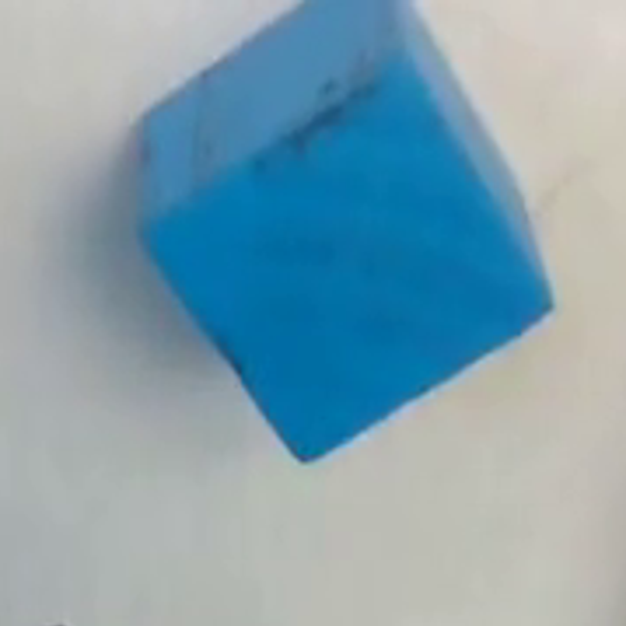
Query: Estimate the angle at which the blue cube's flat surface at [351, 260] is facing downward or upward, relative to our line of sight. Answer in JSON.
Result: {"direction": "down", "degrees": 24}
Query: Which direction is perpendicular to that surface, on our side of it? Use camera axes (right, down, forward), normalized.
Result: [0.01, 0.43, -0.90]
